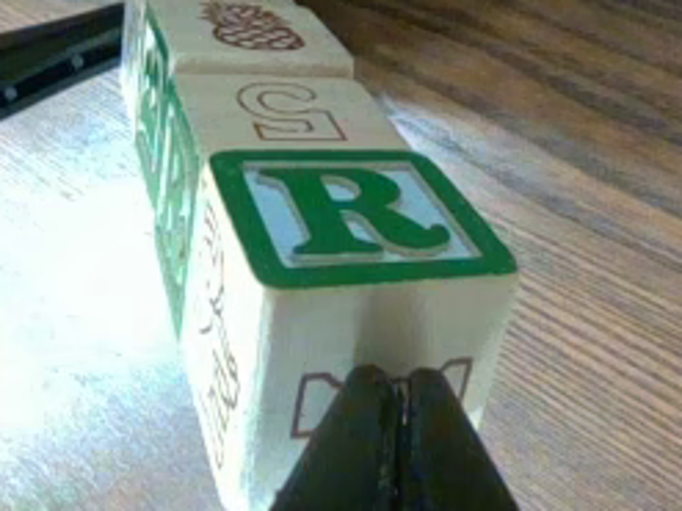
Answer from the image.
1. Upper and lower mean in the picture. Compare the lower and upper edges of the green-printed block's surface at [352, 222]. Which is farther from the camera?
Upper.
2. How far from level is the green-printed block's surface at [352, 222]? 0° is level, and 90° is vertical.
87 degrees.
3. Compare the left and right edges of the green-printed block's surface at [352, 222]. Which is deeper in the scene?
Right.
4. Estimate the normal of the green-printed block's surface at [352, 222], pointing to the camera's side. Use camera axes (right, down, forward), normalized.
x=0.12, y=-0.83, z=-0.55
